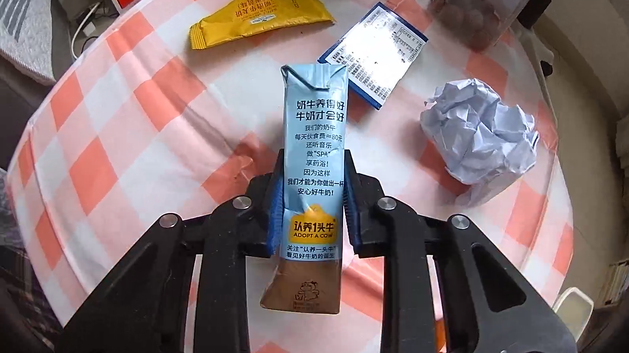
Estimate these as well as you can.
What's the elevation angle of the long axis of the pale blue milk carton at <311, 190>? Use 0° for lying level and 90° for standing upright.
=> 11 degrees.
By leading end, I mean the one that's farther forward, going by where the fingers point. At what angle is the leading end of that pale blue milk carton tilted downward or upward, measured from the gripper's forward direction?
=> 58 degrees up.
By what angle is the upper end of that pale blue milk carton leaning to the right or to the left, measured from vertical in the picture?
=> 2 degrees right.
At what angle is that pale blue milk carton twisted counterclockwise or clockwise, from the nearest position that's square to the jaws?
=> 2 degrees CW.
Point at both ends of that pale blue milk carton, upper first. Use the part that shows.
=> <316, 63> and <307, 314>
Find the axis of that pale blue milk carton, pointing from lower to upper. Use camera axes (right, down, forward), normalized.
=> (0.04, -1.00, -0.02)
